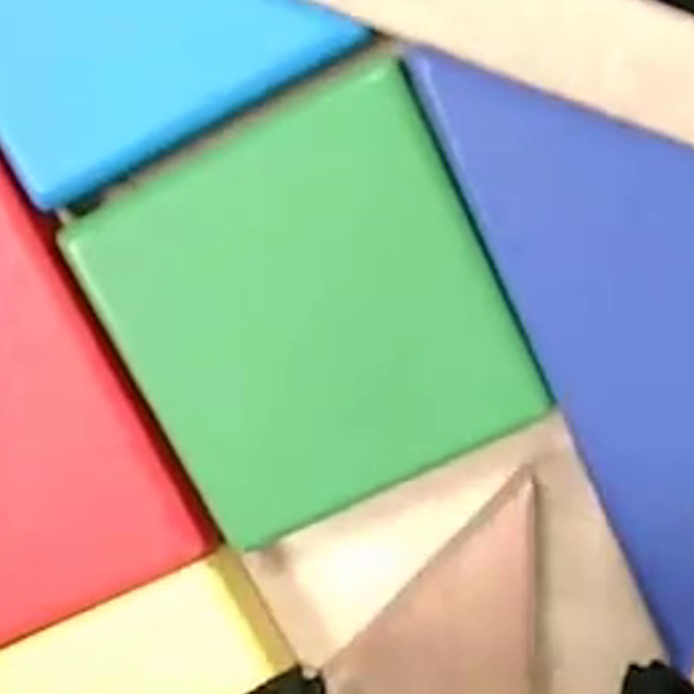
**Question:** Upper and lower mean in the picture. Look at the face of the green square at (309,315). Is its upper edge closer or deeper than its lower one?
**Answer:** closer

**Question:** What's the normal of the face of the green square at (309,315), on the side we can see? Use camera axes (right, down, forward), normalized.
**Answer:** [-0.10, 0.17, -0.98]

